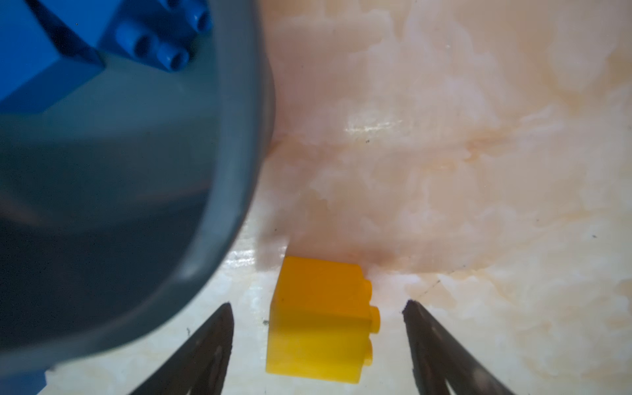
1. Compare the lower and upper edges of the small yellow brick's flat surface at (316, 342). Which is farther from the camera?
The lower edge
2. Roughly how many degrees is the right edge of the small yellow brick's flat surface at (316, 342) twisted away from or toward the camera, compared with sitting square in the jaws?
2 degrees toward the camera
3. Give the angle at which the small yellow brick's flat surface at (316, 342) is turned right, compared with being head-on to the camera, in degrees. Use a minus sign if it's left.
-3
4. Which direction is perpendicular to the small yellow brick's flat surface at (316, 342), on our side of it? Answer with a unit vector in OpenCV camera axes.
x=-0.04, y=0.27, z=-0.96
